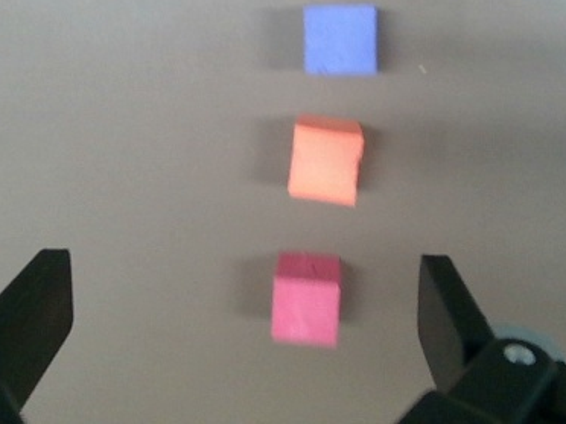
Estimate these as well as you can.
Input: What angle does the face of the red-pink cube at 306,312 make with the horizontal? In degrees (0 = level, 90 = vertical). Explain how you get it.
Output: Normal (right, down, forward): (-0.05, 0.34, -0.94)
Up: (-0.06, 0.34, -0.94)
Result: 1 deg
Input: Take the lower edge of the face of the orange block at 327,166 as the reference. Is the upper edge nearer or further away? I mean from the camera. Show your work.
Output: Normal (right, down, forward): (-0.11, 0.29, -0.95)
Result: Nearer
